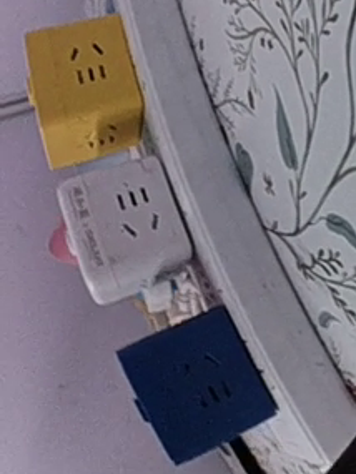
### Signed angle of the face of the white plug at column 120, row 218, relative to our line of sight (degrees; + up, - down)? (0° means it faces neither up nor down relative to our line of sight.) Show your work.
Normal (right, down, forward): (0.10, -0.24, -0.97)
Result: 15

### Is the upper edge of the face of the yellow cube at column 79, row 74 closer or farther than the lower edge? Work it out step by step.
Normal (right, down, forward): (0.08, -0.25, -0.96)
Result: Farther.

